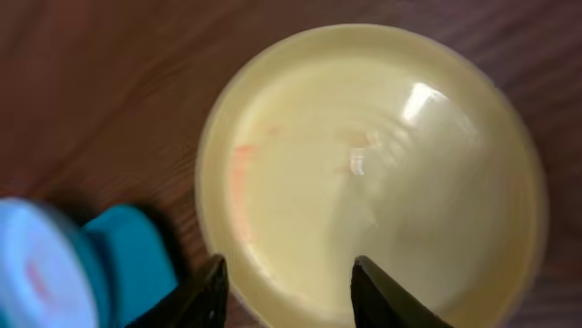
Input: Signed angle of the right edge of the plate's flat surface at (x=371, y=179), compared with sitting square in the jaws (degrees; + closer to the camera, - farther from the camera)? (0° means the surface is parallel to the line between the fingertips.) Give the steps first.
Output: Normal (right, down, forward): x=-0.42, y=0.09, z=-0.90
Line between the fingertips: x=1.00, y=0.01, z=0.00
Result: 25
